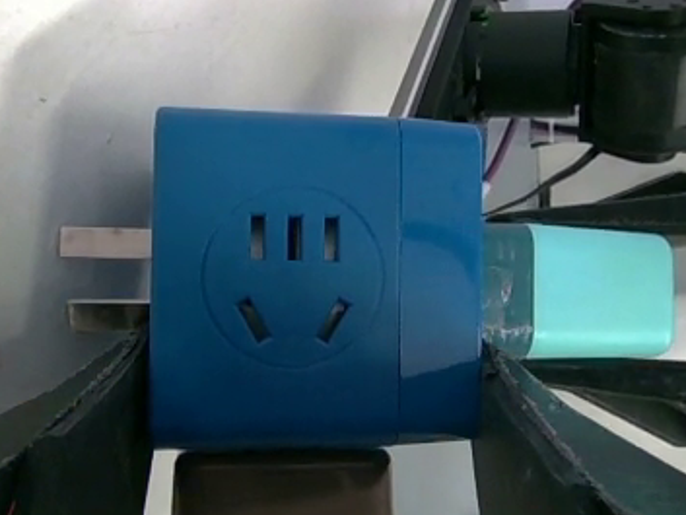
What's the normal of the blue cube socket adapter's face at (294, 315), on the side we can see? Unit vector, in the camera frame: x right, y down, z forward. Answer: x=0.16, y=-0.05, z=-0.99
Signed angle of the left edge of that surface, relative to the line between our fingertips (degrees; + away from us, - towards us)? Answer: -10
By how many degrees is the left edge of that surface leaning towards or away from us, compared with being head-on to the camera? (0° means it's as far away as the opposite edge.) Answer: towards us by 6 degrees
